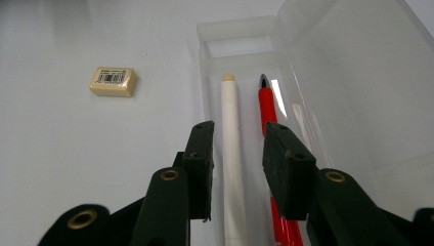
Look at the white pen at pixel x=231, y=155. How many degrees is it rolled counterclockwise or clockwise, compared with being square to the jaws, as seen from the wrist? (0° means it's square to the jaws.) 1 deg counterclockwise.
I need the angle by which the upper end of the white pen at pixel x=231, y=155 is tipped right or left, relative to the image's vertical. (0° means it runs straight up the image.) 2 deg left.
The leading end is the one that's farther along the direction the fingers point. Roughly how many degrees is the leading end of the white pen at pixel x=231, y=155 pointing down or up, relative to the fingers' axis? 46 deg up.
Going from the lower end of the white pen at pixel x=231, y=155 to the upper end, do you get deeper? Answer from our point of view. Yes.
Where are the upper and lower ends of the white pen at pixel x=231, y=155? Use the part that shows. x=228, y=74 and x=235, y=245
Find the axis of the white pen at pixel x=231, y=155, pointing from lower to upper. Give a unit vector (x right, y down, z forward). (-0.01, -0.89, 0.46)
